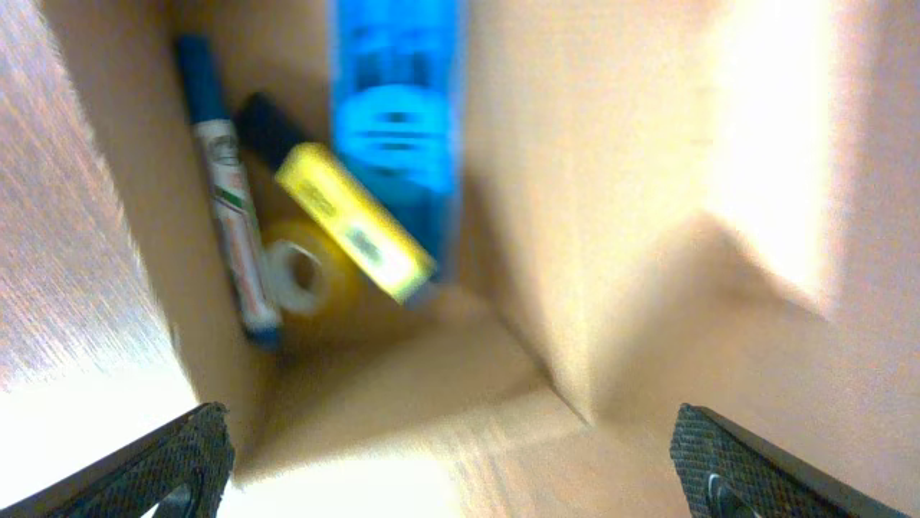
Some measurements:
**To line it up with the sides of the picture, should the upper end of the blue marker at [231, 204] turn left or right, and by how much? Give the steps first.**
Ends: upper [191, 36]; lower [268, 352]
Result: turn it 14 degrees right

